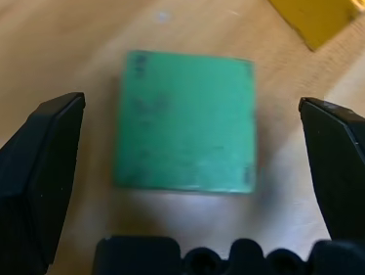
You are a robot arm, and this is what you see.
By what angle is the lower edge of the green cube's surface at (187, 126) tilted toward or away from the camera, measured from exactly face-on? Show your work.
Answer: Normal (right, down, forward): x=0.10, y=-0.18, z=-0.98
Result: toward by 12 degrees
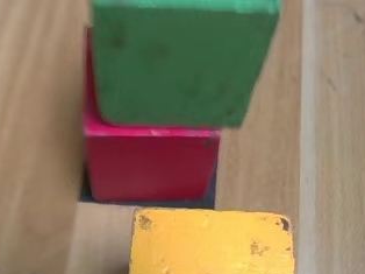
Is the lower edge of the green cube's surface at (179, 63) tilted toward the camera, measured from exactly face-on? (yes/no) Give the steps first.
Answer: Normal (right, down, forward): x=0.04, y=0.80, z=-0.59
Result: no
